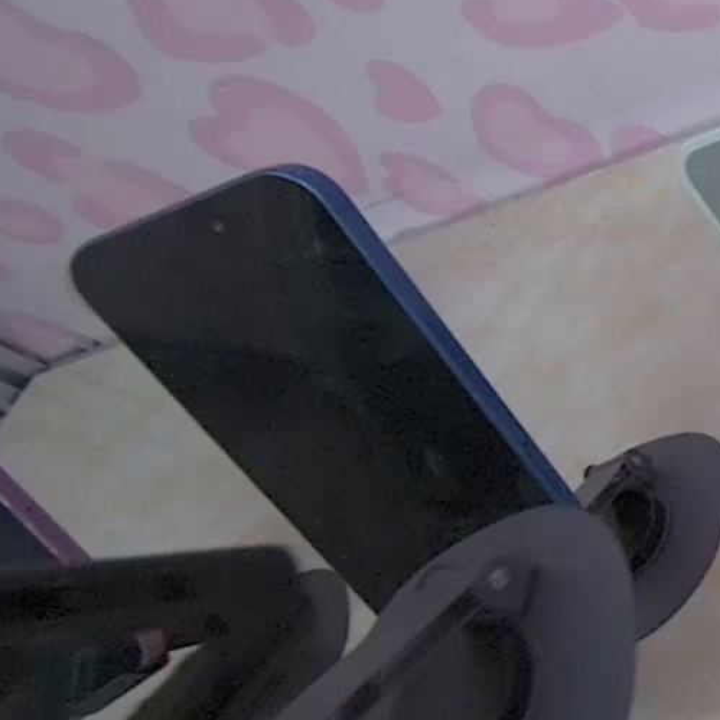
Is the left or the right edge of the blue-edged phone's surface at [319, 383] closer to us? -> Right
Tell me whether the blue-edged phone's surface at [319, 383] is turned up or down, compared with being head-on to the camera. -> Down
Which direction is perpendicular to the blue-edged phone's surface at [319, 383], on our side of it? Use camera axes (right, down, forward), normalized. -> x=-0.55, y=0.41, z=-0.73
